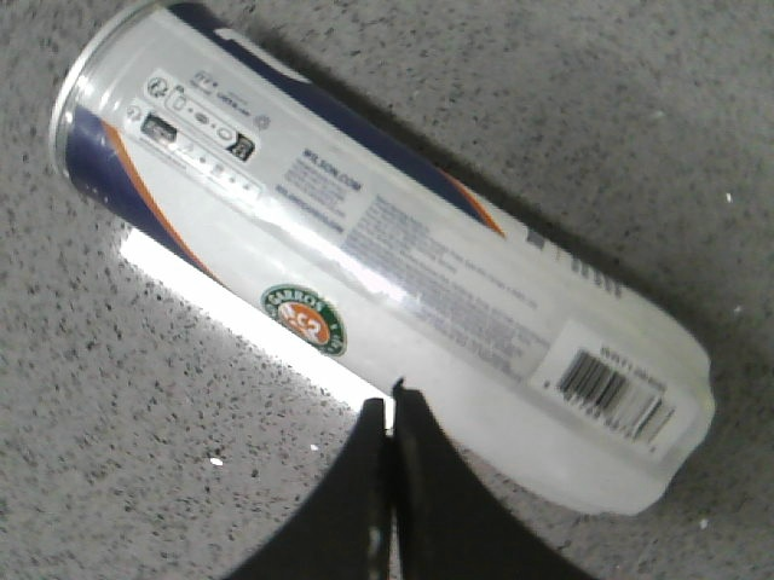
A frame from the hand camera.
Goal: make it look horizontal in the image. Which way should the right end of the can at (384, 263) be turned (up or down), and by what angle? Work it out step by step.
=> Ends: right (687, 461); left (77, 61)
Result: Turn it up by 33°.
